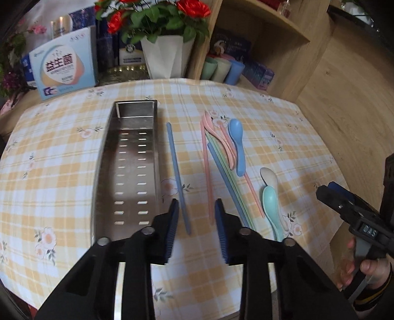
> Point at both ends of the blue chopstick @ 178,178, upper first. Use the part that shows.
168,122 and 189,235
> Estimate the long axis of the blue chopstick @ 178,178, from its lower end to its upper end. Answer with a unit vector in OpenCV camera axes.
[-0.22, -0.82, 0.53]
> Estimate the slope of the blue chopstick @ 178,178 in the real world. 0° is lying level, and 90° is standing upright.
0 degrees
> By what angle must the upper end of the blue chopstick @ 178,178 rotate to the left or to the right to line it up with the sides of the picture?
turn it right by 10 degrees
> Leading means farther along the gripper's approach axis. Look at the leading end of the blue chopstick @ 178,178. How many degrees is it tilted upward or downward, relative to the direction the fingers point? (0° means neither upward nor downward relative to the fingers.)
up by 43 degrees
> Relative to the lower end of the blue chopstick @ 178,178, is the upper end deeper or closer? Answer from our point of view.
deeper
